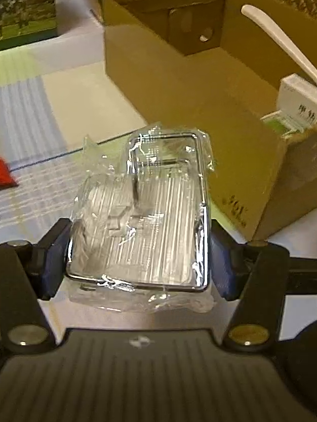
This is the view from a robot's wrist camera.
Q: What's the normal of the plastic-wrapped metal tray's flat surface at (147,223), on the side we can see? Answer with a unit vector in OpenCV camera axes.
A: (0.00, -0.47, -0.88)
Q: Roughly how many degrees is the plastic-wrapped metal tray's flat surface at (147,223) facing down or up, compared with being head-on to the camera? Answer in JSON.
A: {"direction": "up", "degrees": 26}
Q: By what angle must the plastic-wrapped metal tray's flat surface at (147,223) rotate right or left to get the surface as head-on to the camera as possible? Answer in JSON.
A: {"turn": "right", "degrees": 2}
